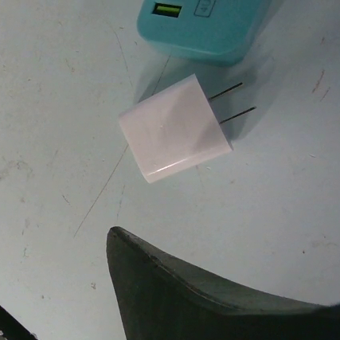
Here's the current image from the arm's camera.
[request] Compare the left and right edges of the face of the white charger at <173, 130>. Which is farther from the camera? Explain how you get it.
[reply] Normal (right, down, forward): x=-0.17, y=0.11, z=-0.98
Result: The left edge.
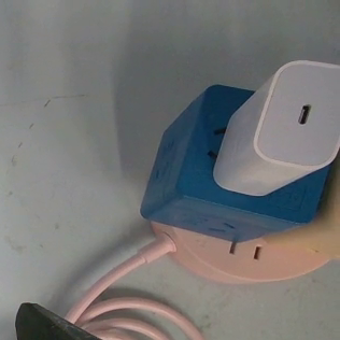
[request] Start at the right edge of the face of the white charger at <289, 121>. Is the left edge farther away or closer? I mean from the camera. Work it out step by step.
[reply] Normal (right, down, forward): x=0.30, y=-0.22, z=-0.93
Result: Closer.
